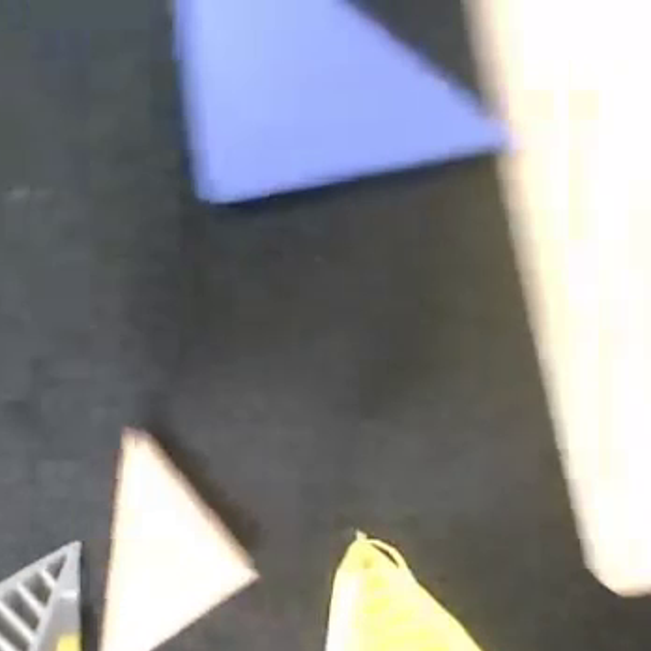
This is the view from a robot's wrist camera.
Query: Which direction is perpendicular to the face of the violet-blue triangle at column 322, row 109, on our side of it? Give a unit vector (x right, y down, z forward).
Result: (0.14, 0.17, -0.97)
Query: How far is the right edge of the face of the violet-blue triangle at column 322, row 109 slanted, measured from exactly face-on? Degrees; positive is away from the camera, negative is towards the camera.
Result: 8
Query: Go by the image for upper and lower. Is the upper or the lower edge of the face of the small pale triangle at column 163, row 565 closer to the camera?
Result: The upper edge
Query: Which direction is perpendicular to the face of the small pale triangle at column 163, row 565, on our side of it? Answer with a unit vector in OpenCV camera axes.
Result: (0.15, 0.20, -0.97)
